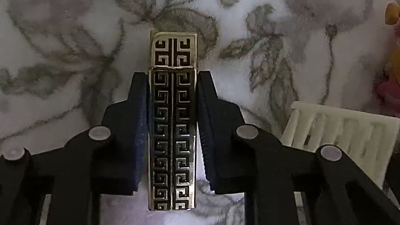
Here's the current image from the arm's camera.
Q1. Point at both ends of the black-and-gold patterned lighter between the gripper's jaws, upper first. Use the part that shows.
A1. <175, 31> and <169, 211>

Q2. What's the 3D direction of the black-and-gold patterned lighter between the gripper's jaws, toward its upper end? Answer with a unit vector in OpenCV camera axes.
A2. [0.03, -0.99, -0.15]

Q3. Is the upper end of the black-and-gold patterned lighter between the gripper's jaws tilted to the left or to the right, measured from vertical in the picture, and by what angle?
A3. 2° right

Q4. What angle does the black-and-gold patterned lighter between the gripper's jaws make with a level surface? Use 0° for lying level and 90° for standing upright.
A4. 5°

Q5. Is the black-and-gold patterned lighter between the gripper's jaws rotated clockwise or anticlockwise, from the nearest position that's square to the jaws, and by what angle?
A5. 2° clockwise

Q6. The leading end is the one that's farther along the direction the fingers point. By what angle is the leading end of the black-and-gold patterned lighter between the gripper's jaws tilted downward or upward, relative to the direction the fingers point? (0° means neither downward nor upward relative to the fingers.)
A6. 62° up

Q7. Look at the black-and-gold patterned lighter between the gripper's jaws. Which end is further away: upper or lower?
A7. Lower

